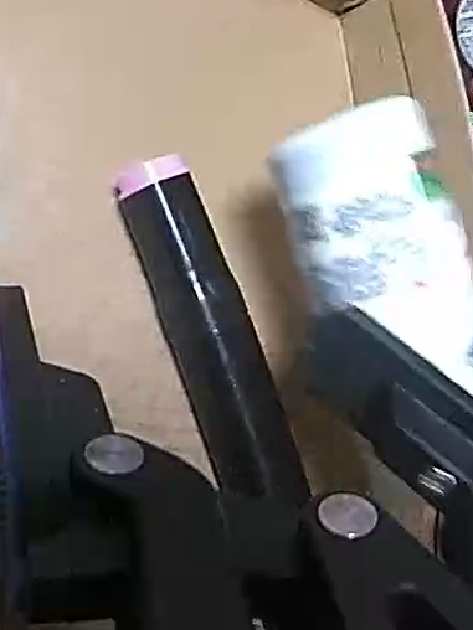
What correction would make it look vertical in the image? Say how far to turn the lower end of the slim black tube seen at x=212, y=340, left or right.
turn it left by 20 degrees

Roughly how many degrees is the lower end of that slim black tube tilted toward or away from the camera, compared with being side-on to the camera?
away by 5 degrees

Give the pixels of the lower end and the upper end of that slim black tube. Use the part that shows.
x=272, y=518 and x=143, y=162

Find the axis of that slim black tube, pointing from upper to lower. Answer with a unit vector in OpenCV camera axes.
(0.36, 0.93, 0.07)

